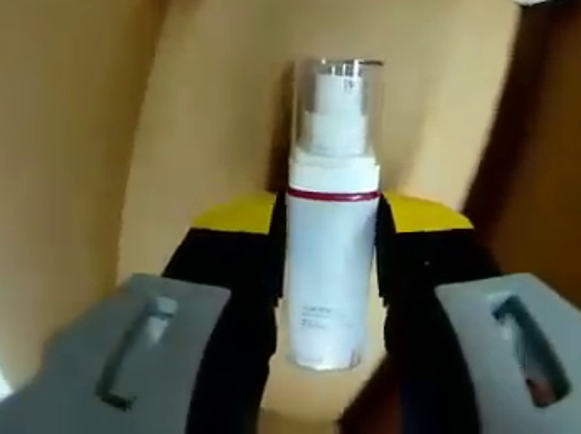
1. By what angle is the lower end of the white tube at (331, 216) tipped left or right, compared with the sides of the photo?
3 degrees left.
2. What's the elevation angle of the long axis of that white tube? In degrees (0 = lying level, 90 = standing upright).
5 degrees.
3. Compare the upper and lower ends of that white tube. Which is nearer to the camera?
The upper end.
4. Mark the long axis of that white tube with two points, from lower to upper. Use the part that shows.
(320, 369) and (338, 59)
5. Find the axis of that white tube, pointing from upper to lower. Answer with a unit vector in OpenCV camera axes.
(-0.03, 0.94, 0.35)
